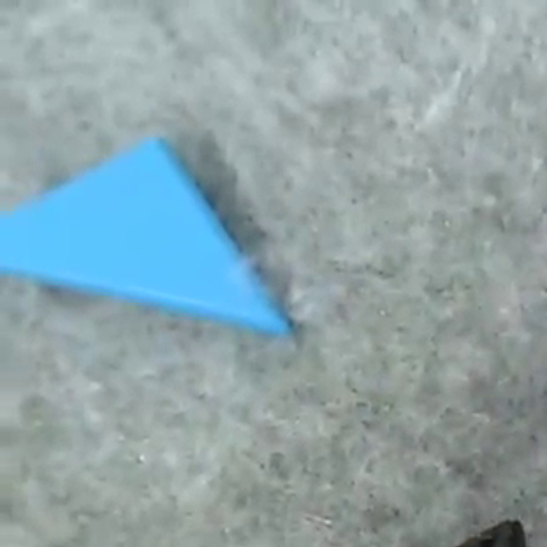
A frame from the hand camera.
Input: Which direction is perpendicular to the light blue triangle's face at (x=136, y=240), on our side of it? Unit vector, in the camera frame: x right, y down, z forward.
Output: (-0.18, -0.19, -0.96)
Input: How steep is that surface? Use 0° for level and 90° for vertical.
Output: 3°
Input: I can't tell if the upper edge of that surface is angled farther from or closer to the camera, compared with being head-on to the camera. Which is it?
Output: farther
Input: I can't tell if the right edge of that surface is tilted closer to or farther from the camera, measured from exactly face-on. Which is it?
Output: closer
